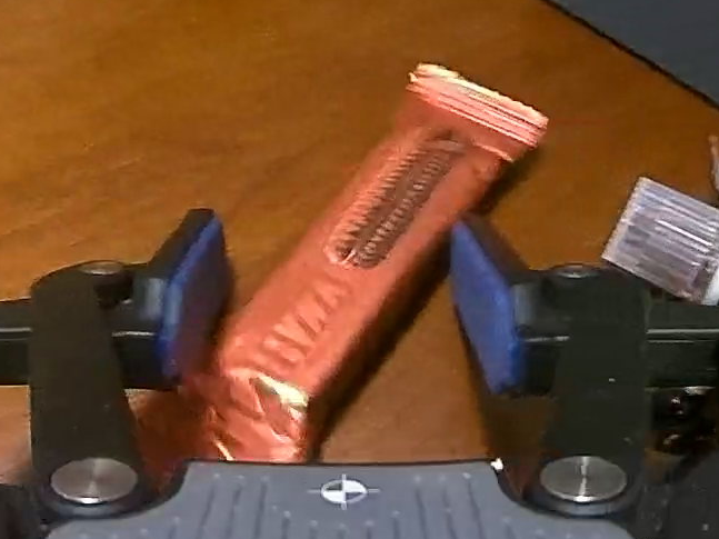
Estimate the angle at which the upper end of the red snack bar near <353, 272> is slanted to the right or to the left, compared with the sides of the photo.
35 deg right
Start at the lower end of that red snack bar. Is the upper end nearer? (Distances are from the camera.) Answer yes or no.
No
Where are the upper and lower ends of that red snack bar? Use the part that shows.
<487, 75> and <213, 463>
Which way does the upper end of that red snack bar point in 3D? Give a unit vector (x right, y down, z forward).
x=0.48, y=-0.70, z=0.53
